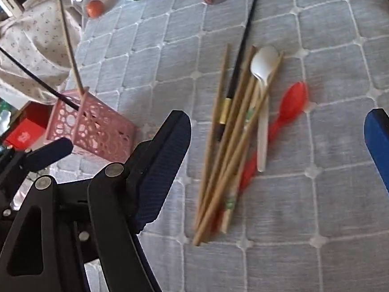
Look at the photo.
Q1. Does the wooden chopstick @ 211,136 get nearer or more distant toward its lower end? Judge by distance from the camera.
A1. nearer

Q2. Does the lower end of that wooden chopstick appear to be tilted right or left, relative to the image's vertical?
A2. left

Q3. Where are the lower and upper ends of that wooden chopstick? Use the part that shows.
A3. 197,229 and 229,44

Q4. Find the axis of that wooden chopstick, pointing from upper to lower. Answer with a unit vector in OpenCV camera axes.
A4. x=-0.20, y=0.95, z=-0.23

